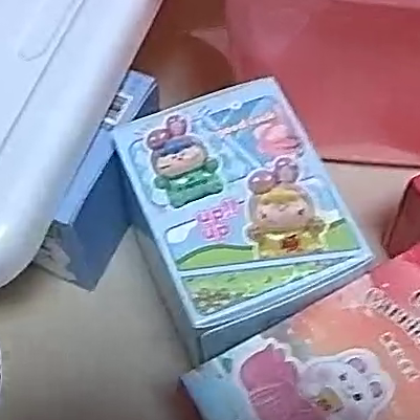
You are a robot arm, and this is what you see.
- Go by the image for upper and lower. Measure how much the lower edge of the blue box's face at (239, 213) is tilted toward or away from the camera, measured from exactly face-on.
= 29° toward
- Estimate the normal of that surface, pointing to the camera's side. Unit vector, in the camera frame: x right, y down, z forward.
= (-0.01, -0.48, -0.88)
